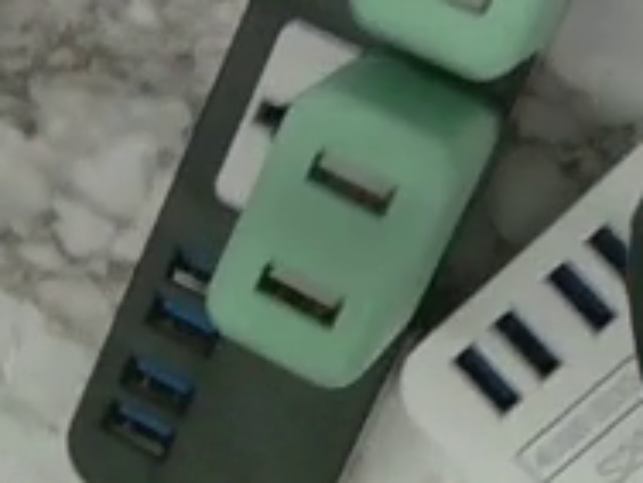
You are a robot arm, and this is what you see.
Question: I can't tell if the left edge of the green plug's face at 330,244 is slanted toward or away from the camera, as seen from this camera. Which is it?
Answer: Away.

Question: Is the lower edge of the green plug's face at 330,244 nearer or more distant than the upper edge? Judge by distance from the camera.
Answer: More distant.

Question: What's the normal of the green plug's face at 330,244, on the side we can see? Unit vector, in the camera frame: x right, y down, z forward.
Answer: [-0.29, 0.21, -0.93]

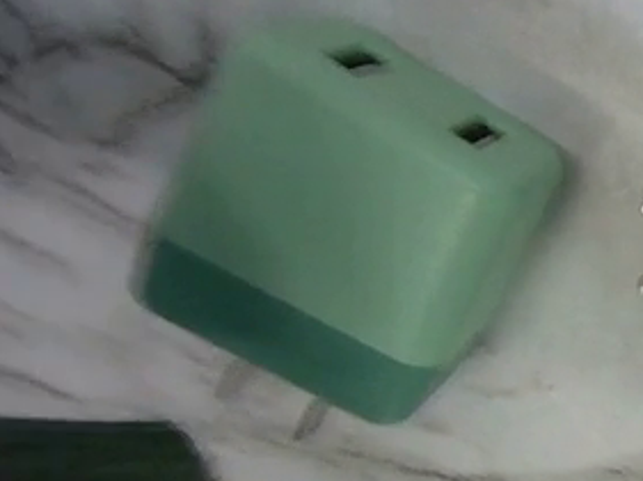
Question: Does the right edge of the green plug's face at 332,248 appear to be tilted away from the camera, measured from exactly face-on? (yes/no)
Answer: No.

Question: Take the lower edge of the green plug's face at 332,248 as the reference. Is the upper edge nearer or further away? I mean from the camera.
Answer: Nearer.

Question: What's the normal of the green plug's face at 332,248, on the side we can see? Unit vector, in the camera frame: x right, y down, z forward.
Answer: [-0.47, 0.28, -0.84]

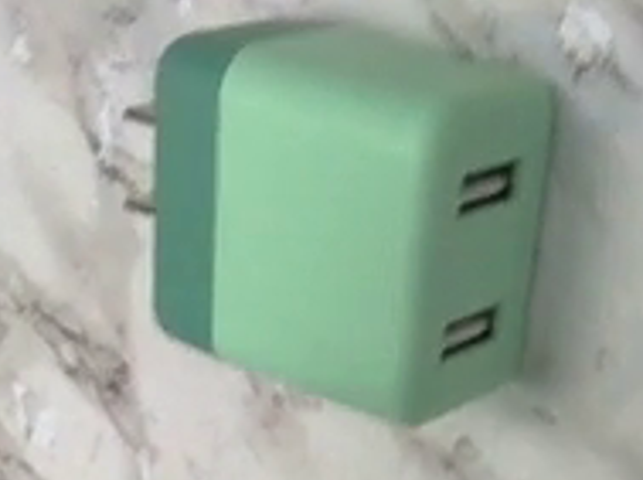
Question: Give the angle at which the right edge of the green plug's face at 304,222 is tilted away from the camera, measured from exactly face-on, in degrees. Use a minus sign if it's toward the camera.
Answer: -39

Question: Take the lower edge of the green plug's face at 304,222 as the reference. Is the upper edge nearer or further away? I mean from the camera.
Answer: Nearer.

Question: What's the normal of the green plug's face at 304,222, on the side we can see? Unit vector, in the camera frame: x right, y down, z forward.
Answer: [-0.62, 0.16, -0.77]

